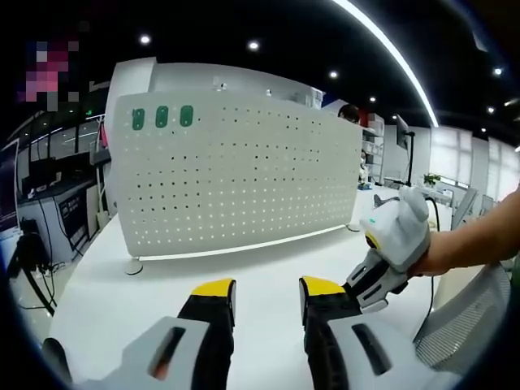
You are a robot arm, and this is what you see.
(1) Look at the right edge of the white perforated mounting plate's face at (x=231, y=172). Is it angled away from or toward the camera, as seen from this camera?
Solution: away
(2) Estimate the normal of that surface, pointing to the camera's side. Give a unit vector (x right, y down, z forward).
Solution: x=0.39, y=0.25, z=-0.88
